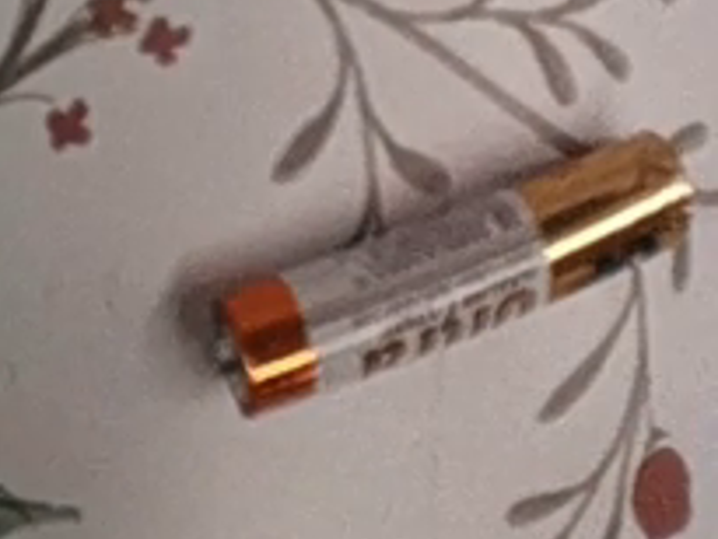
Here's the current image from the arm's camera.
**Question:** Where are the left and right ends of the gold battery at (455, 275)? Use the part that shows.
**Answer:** (219, 365) and (687, 170)

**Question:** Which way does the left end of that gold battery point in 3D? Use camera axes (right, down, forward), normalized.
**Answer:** [-0.90, 0.31, -0.29]

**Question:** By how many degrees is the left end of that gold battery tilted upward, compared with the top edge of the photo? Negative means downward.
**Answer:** -23

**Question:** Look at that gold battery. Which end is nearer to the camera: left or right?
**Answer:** Left

